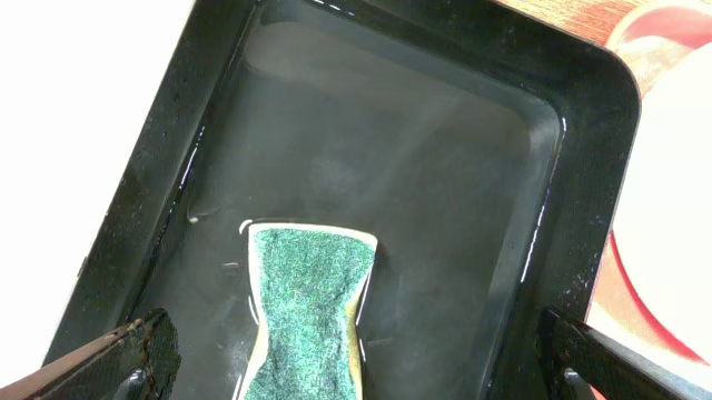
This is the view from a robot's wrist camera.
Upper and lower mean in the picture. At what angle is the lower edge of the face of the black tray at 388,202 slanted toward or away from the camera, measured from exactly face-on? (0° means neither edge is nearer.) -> 4 deg toward the camera.
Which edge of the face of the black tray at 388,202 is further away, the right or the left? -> The right edge.
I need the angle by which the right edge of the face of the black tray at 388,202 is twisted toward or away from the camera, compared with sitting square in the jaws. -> 7 deg away from the camera.
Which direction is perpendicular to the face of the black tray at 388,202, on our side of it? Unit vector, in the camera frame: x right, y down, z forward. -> (0.13, -0.07, -0.99)
